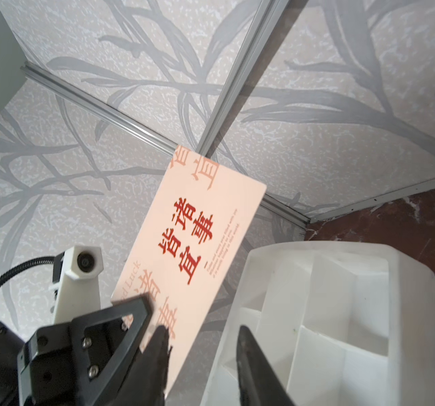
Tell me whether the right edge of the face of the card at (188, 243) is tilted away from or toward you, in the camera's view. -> toward
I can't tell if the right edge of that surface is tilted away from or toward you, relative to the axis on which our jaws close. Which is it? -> toward
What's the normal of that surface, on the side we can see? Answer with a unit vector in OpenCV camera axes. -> x=-0.58, y=-0.22, z=-0.78
